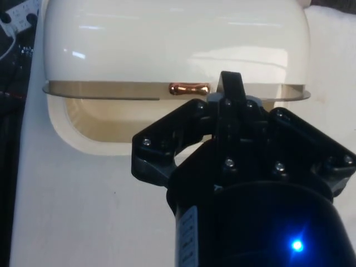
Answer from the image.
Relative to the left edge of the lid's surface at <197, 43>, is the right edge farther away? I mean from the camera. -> Yes
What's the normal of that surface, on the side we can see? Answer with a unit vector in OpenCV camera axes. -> x=0.15, y=-0.03, z=-0.99
